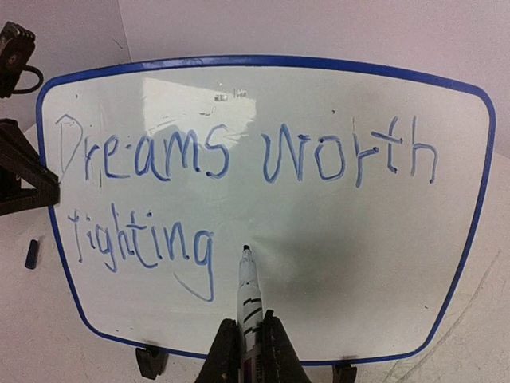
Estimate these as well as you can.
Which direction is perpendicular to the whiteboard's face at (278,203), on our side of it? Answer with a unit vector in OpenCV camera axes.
x=-0.08, y=0.29, z=-0.96
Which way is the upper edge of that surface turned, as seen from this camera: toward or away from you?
toward
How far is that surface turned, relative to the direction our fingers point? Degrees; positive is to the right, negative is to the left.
-6
